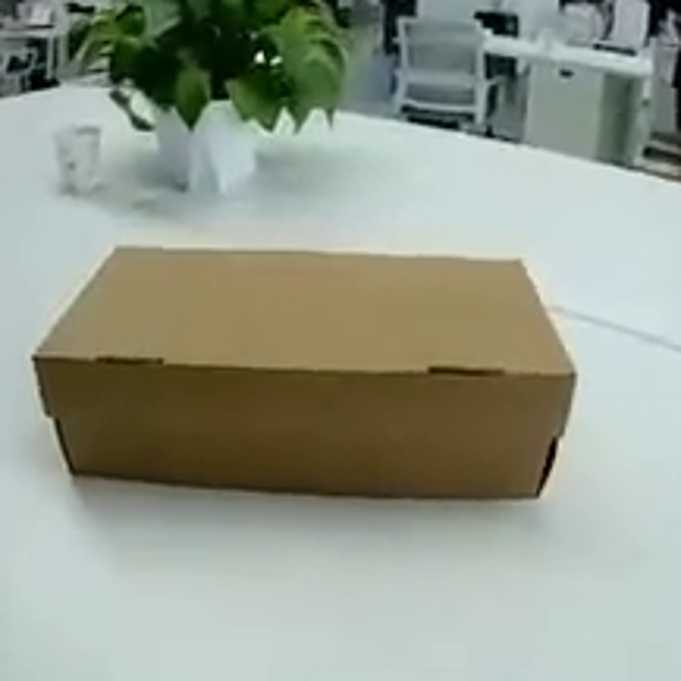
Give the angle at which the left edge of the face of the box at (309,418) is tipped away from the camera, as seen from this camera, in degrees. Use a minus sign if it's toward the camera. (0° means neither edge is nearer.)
6
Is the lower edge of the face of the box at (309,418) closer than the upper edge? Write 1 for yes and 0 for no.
0
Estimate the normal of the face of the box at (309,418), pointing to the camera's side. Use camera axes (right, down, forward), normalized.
[-0.04, 0.53, -0.85]
